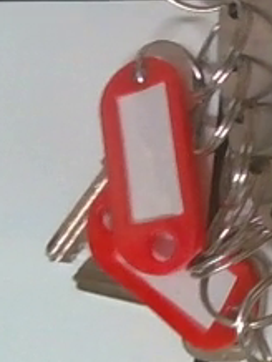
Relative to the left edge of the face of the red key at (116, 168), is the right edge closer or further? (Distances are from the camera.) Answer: Closer
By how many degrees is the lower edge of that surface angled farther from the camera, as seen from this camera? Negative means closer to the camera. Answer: -6
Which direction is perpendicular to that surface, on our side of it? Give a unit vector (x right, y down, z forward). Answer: x=-0.60, y=-0.06, z=-0.79
